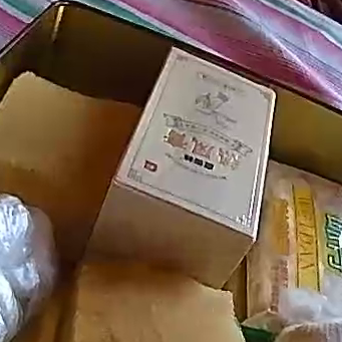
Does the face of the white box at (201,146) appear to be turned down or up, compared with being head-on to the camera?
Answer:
up
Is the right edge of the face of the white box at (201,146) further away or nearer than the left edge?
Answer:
further away
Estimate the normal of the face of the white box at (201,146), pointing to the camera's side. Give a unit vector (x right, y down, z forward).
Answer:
x=0.33, y=-0.69, z=-0.64
